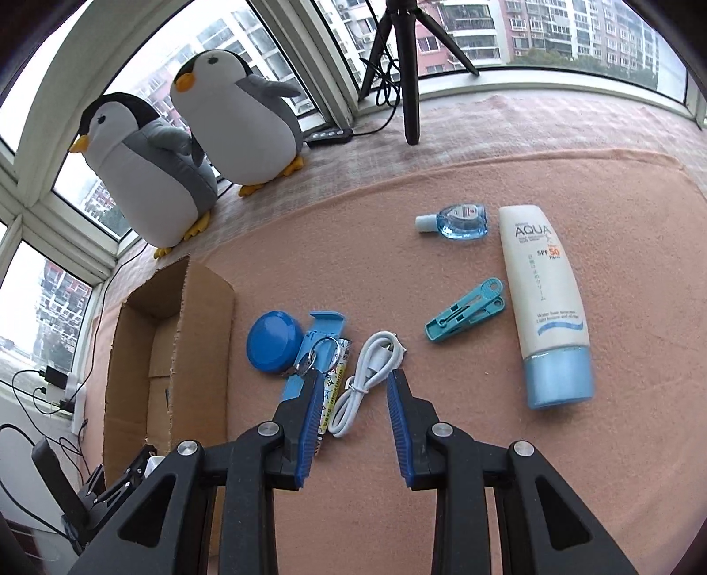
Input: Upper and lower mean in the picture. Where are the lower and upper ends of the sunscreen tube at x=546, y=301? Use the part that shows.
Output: x=562, y=405 and x=513, y=202
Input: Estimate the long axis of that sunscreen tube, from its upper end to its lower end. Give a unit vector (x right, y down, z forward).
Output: x=-0.08, y=0.86, z=-0.51
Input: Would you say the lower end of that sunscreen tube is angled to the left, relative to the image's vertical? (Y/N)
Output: N
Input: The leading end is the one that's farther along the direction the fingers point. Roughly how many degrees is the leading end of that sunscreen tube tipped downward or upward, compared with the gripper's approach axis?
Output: 49 deg upward
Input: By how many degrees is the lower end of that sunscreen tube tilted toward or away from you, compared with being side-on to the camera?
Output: 28 deg toward me
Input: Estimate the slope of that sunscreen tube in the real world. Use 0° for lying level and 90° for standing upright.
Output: 3 deg
